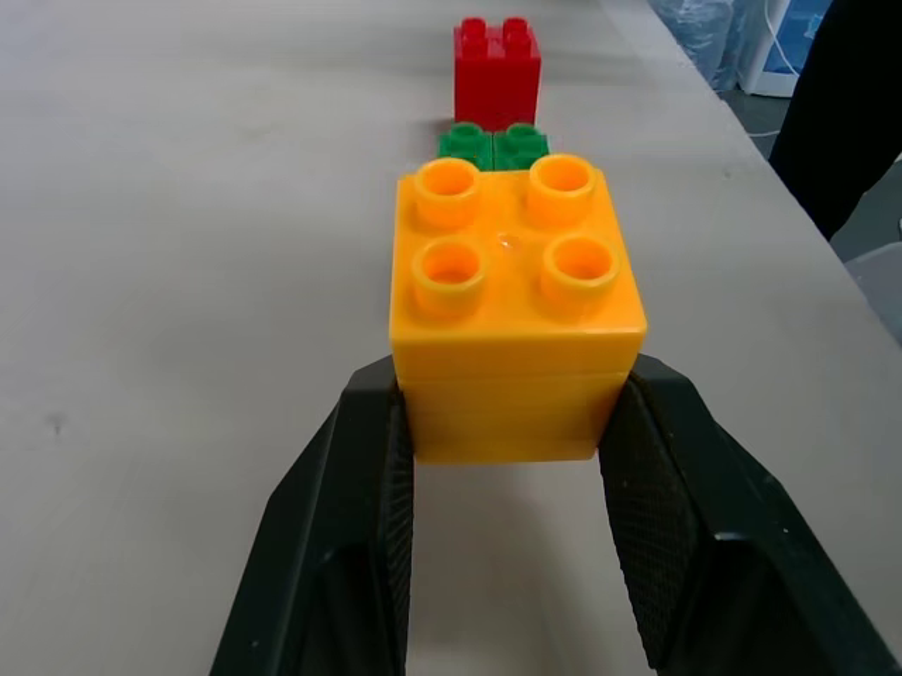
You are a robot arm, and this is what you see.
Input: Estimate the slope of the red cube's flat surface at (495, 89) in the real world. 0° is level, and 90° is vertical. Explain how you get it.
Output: Normal (right, down, forward): x=0.03, y=0.64, z=-0.76
Up: x=0.01, y=-0.66, z=-0.75
Result: 82 degrees
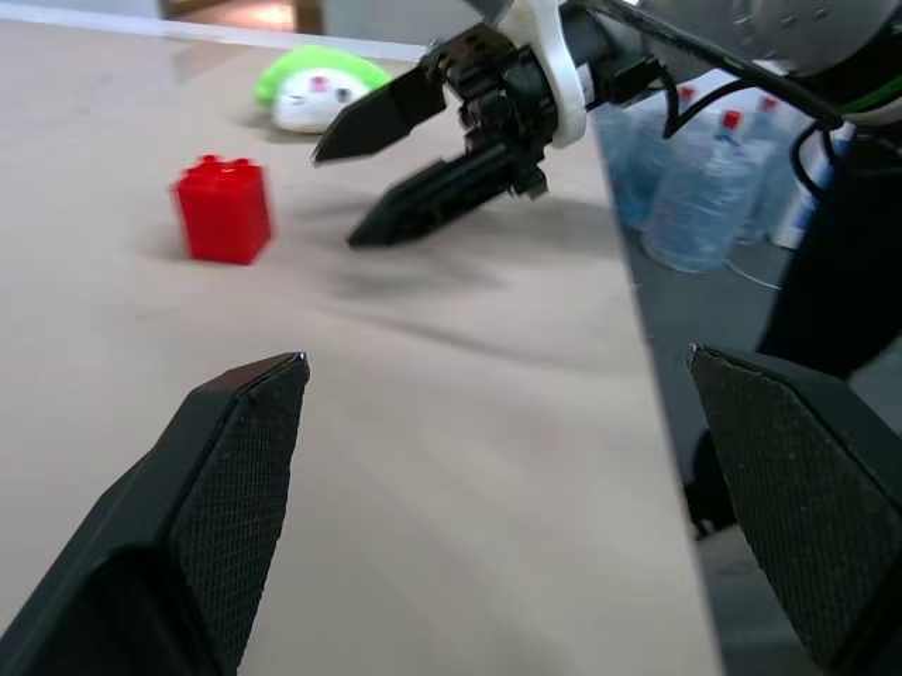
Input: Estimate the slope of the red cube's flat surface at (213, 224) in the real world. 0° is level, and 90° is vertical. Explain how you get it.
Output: Normal (right, down, forward): x=-0.12, y=0.65, z=-0.75
Up: x=0.08, y=-0.77, z=-0.63
Result: 87 degrees
